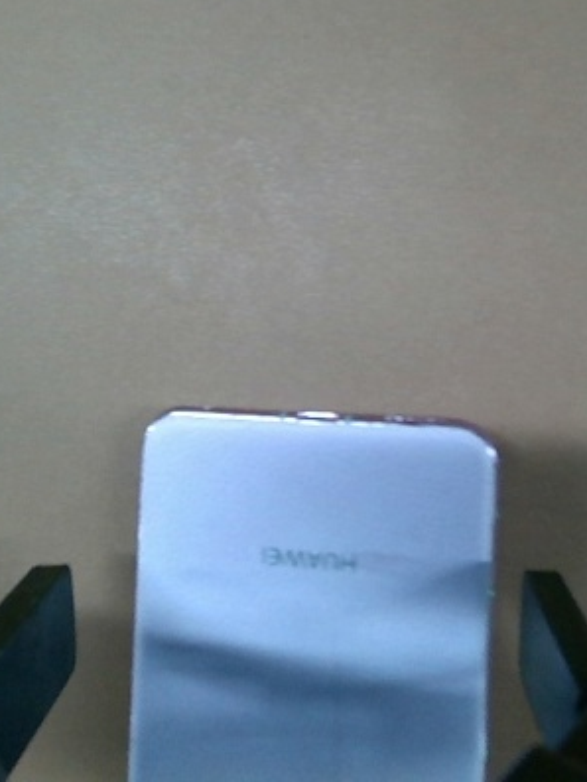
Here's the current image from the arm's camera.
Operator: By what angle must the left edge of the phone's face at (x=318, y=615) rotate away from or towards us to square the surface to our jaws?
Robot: Turn it 4 degrees towards us
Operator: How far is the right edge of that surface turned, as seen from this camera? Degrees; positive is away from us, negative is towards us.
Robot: -7
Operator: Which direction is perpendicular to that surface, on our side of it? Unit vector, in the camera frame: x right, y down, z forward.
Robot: x=-0.14, y=0.05, z=-0.99
